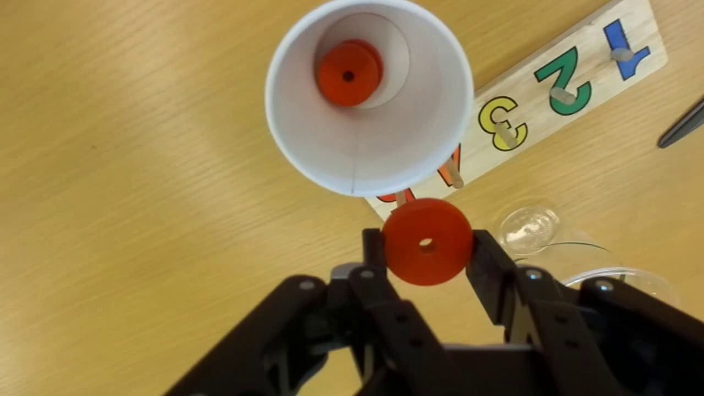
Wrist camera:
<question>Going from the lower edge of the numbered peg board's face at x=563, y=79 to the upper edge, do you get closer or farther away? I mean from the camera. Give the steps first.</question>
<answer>Normal (right, down, forward): [0.01, 0.48, -0.88]
Result: closer</answer>
